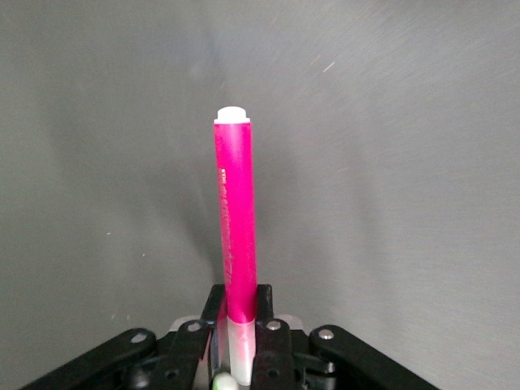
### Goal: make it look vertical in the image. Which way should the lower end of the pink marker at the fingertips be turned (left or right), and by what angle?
Turn it 3° left

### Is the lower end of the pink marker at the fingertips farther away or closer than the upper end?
Farther away

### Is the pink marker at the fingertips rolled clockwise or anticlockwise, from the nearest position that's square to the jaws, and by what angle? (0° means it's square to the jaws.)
0°

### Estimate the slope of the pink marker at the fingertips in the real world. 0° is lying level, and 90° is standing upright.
4°

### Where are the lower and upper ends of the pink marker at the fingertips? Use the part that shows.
(244, 385) and (231, 106)

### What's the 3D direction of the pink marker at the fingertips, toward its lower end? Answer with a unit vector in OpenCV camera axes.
x=0.02, y=0.97, z=0.26

